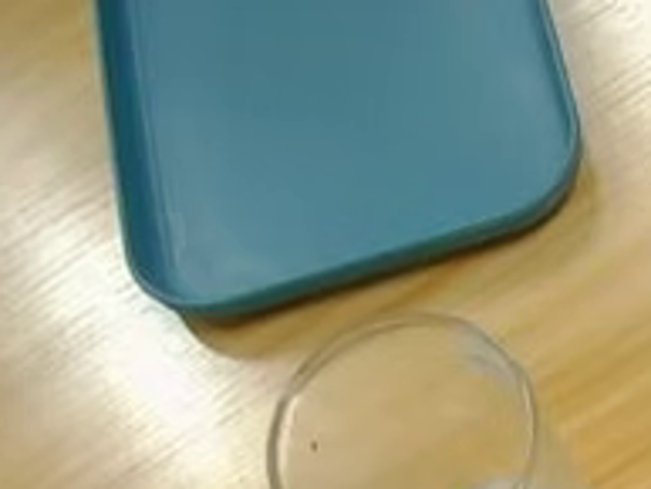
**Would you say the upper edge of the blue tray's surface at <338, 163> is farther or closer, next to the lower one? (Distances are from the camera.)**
Farther

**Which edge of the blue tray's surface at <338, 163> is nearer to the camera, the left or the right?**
Right

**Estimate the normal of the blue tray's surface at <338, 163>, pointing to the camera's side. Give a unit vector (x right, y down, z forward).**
[-0.44, -0.61, -0.66]

